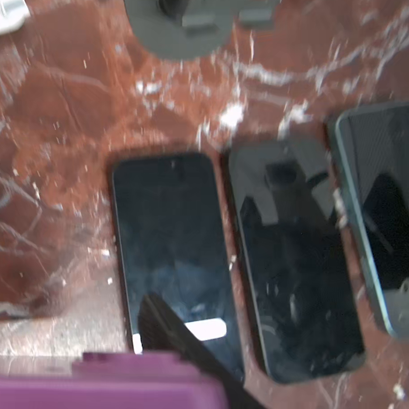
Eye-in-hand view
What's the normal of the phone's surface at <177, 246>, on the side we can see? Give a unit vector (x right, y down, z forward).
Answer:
x=0.55, y=0.07, z=-0.83
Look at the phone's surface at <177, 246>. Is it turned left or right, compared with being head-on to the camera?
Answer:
right
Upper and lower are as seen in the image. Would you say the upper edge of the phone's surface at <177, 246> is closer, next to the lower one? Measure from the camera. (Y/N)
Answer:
Y
